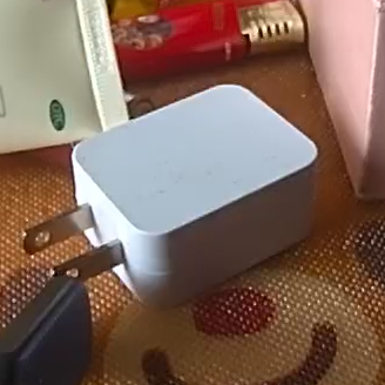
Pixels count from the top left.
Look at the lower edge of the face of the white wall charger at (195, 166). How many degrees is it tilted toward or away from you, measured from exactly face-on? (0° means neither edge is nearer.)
49 deg toward.
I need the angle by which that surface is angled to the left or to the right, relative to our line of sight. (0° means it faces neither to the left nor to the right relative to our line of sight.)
3 deg left.
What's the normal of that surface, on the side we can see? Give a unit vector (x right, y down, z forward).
(-0.03, -0.74, -0.67)
